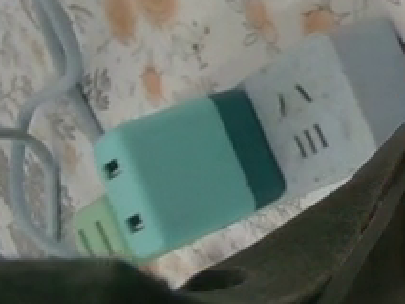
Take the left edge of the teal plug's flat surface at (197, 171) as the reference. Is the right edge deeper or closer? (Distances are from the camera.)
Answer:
Deeper.
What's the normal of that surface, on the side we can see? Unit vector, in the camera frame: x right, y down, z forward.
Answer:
(0.38, -0.19, -0.91)
